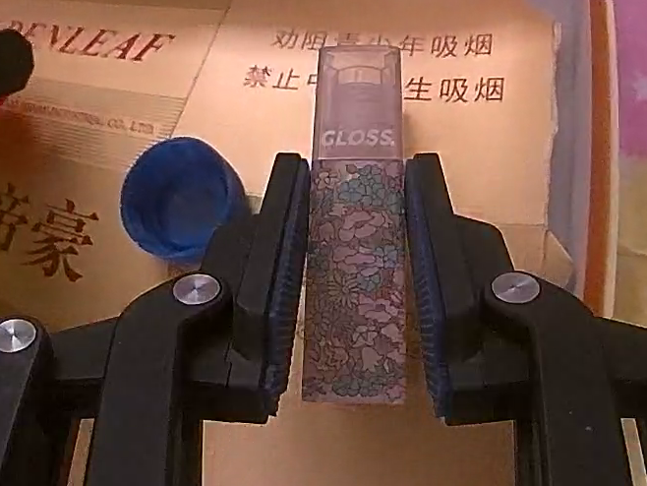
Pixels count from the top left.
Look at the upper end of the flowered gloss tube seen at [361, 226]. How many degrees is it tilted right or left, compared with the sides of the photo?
0°
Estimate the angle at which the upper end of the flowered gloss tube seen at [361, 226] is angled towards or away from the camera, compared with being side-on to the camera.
20° away from the camera
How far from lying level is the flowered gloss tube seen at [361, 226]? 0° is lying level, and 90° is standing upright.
1°
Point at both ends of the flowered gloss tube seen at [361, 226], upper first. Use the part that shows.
[362, 45] and [359, 405]
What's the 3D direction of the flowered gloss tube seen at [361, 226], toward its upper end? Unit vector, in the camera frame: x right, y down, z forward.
[0.04, -0.96, 0.29]
